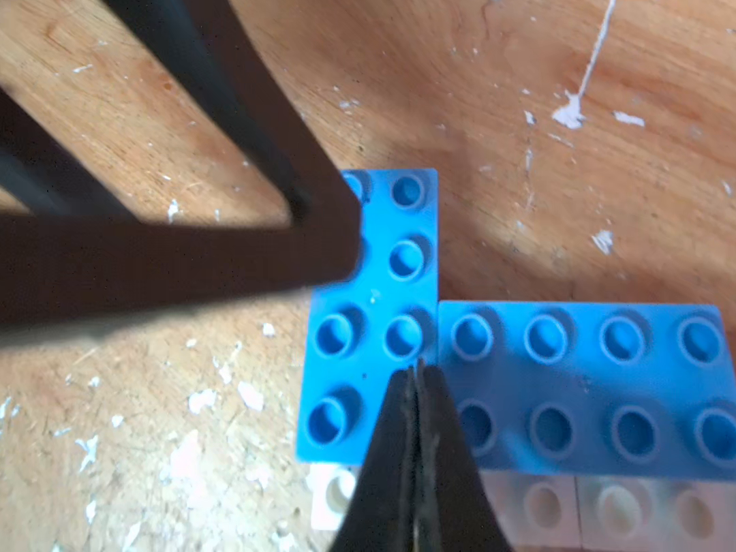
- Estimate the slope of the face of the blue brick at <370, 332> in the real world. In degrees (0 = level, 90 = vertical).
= 4°
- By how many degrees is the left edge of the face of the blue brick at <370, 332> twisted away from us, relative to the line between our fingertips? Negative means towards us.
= 3
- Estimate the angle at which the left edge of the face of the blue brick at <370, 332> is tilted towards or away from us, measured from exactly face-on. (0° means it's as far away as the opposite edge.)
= away by 9°
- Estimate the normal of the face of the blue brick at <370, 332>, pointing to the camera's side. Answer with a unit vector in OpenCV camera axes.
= x=-0.16, y=-0.22, z=-0.96
